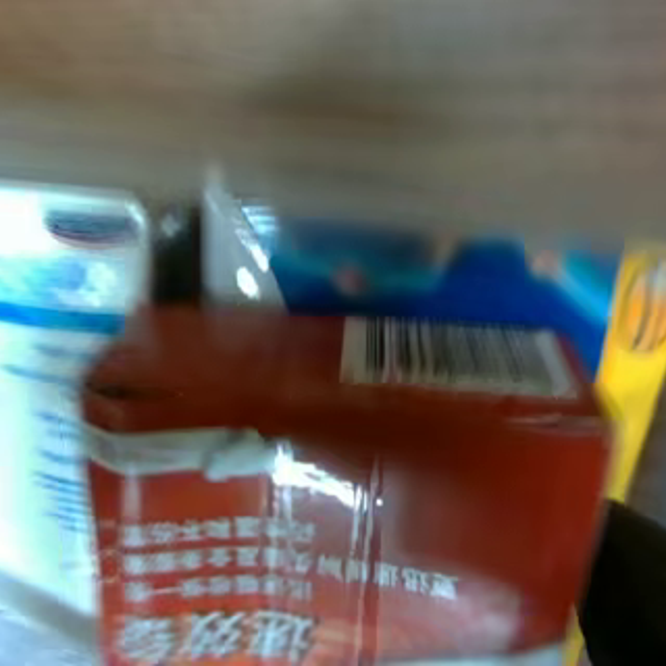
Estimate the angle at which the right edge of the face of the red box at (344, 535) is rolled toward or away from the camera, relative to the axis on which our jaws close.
8 degrees toward the camera

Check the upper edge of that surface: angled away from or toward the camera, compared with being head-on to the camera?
toward the camera

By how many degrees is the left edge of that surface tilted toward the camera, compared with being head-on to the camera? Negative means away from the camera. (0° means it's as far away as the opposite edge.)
-2

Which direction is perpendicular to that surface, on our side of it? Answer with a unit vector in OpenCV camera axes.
(-0.03, 0.31, -0.95)

